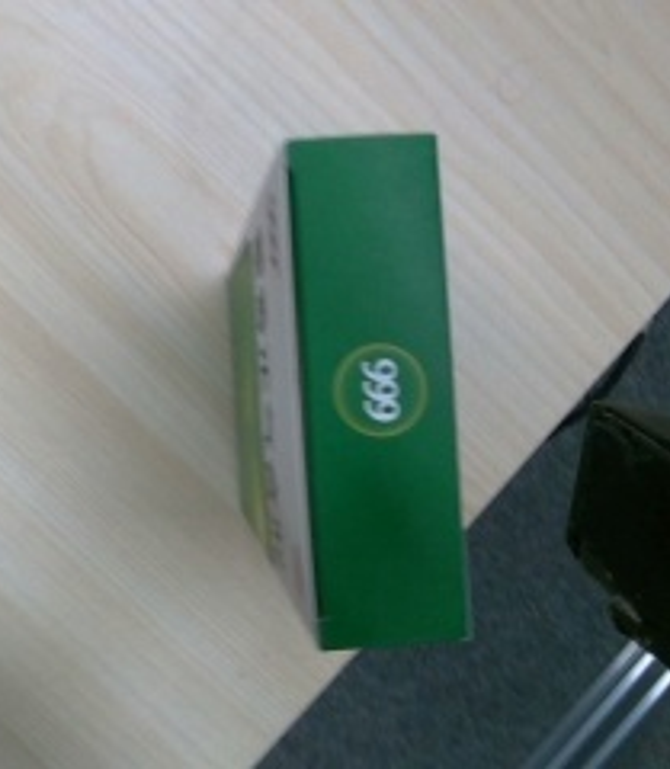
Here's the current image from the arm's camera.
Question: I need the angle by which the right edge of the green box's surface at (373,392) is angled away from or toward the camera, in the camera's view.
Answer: away by 18°

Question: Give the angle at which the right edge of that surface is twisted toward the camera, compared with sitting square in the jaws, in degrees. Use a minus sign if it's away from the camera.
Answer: -3

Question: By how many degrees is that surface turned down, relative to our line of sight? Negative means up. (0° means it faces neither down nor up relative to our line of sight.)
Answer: 0

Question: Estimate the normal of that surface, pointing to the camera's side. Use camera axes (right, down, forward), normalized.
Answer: [0.26, -0.01, -0.97]

